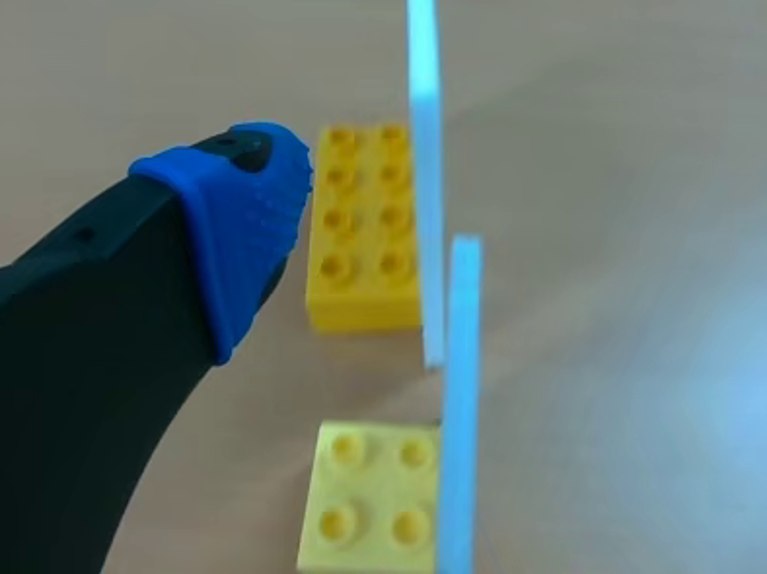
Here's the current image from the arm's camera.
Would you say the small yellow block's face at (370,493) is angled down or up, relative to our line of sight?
up

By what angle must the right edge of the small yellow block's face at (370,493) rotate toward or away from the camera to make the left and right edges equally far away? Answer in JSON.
{"turn": "away", "degrees": 4}

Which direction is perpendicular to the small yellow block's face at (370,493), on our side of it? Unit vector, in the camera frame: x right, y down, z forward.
(-0.05, -0.53, -0.85)

